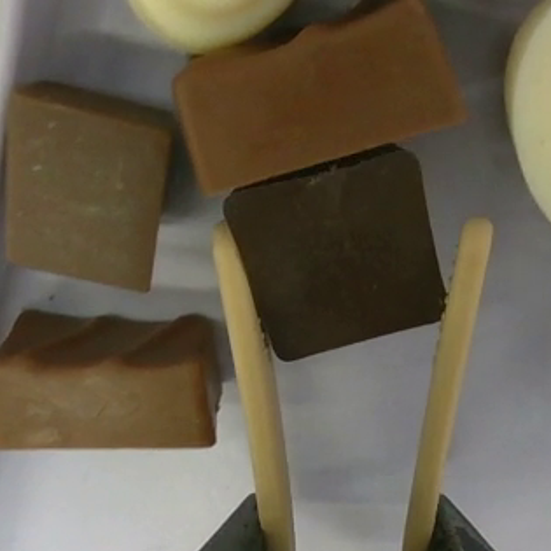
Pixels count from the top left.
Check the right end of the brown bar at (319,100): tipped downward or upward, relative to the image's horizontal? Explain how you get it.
Ends: right (457,68); left (183,133)
Result: upward
